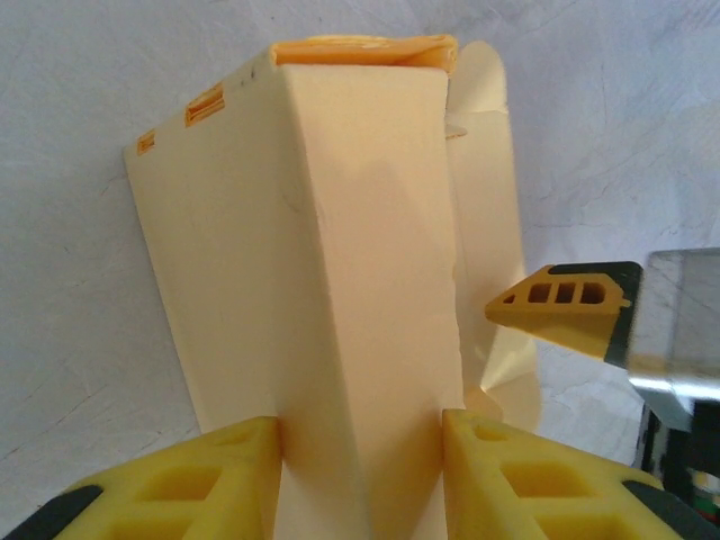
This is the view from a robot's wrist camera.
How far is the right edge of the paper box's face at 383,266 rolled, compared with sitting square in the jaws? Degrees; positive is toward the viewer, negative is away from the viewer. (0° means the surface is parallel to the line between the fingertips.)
-37
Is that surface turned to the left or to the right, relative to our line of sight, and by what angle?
To the right by 41°.
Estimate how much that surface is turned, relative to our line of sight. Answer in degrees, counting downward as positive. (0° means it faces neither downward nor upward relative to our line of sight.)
6
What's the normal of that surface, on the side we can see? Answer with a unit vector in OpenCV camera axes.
(0.61, 0.08, -0.79)
